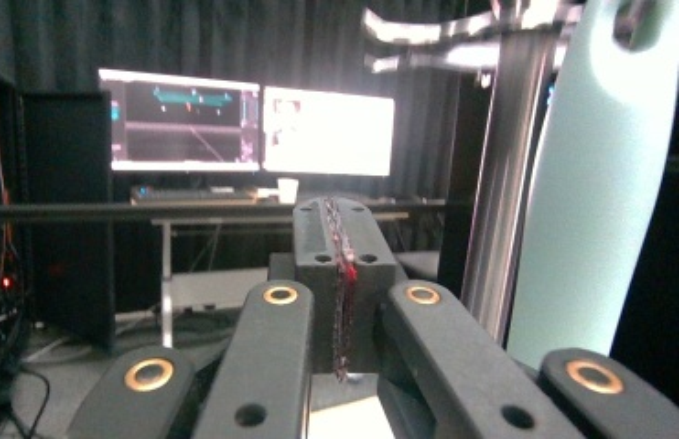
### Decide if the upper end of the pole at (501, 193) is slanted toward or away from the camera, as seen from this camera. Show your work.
Ends: upper (522, 33); lower (480, 340)
Axis, lower to upper (right, down, forward): x=0.04, y=-0.97, z=-0.23
Result: Toward.

